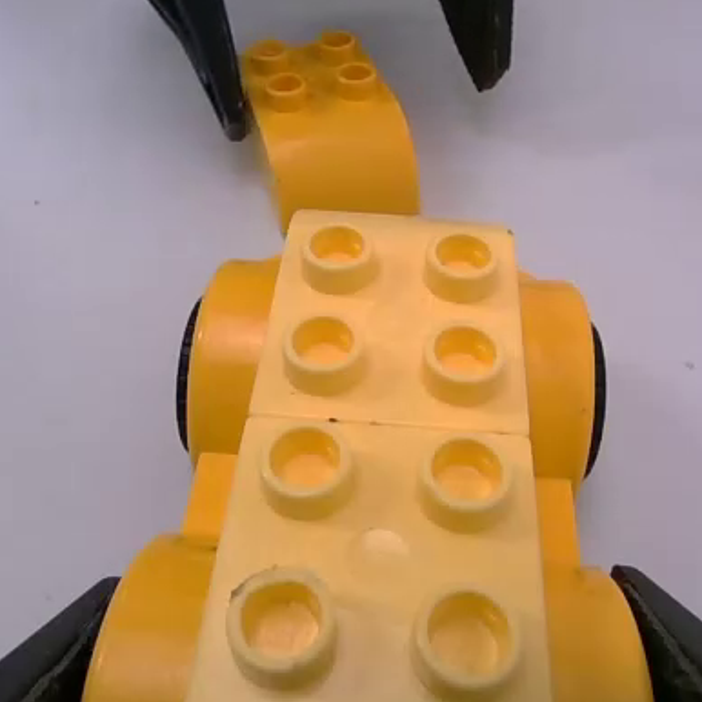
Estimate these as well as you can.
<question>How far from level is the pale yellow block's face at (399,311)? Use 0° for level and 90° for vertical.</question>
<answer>3°</answer>
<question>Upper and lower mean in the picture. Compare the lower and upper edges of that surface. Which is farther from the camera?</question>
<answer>the upper edge</answer>
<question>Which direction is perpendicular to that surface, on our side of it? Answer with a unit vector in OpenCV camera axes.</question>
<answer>[0.02, -0.61, -0.79]</answer>
